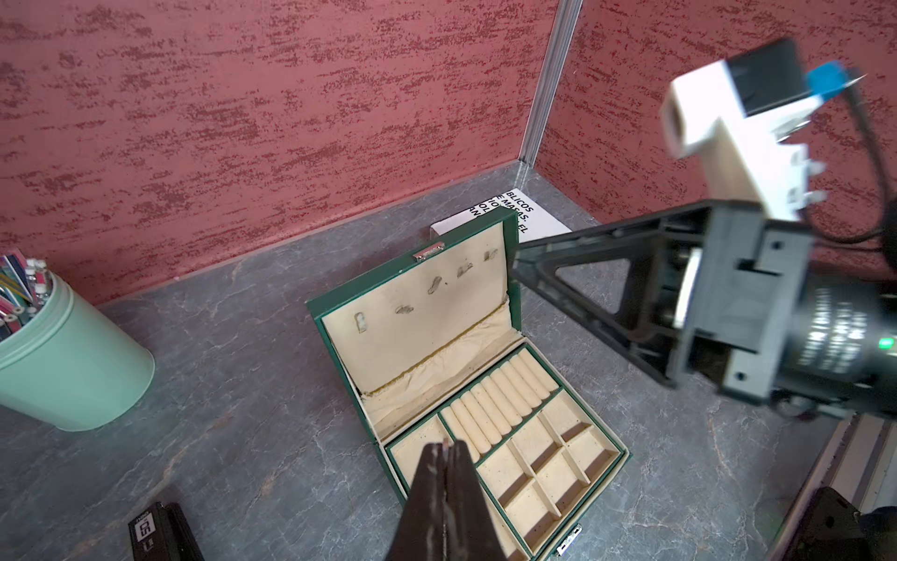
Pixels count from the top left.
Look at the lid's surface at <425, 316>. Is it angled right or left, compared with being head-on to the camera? right
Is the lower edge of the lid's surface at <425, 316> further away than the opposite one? yes
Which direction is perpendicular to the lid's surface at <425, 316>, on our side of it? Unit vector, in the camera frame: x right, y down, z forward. [0.59, 0.37, -0.72]
